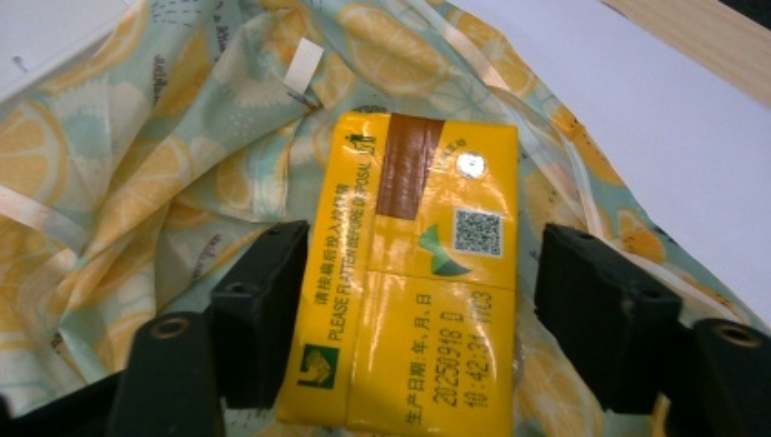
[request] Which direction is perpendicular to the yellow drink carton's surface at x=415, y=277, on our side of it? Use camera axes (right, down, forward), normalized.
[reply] [0.00, -0.35, -0.94]
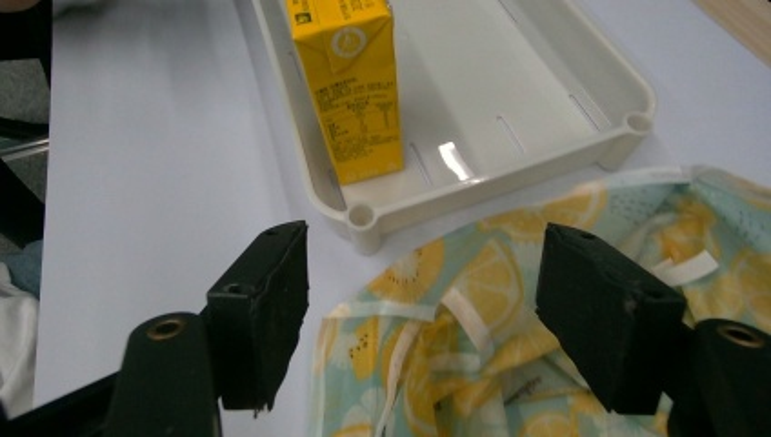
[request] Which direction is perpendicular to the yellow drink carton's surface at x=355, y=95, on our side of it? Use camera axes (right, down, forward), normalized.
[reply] [0.25, 0.83, -0.49]
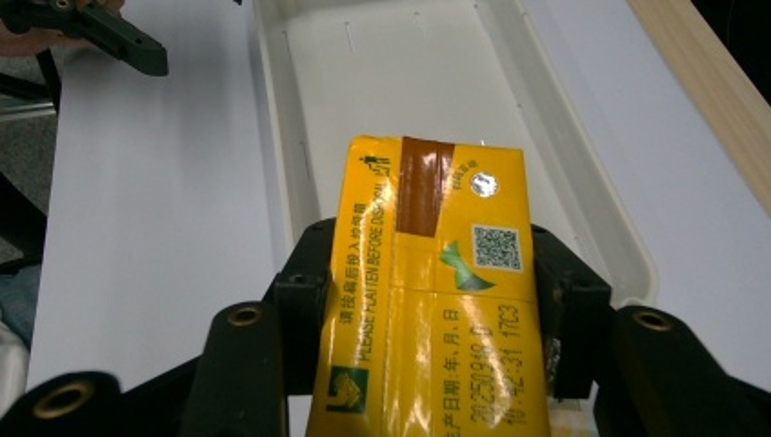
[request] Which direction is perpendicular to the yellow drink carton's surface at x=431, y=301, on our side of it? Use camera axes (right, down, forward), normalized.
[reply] [0.01, -0.44, -0.90]
